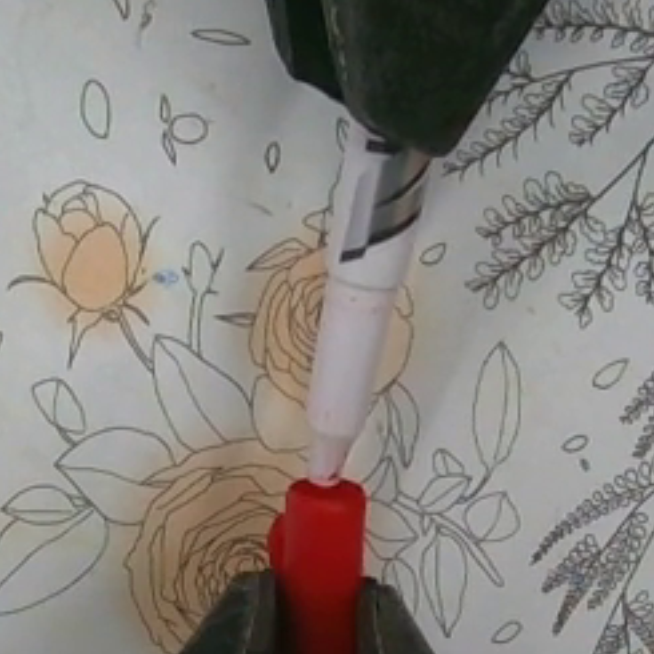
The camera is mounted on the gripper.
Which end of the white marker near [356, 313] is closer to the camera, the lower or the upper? upper
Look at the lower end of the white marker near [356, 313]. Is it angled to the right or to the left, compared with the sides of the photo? left
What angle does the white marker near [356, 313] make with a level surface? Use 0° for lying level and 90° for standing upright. 26 degrees
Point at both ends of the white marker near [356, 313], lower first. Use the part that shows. [321, 482] and [394, 136]
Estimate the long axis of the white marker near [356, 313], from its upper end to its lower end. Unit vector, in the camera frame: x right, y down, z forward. [-0.17, 0.88, 0.44]
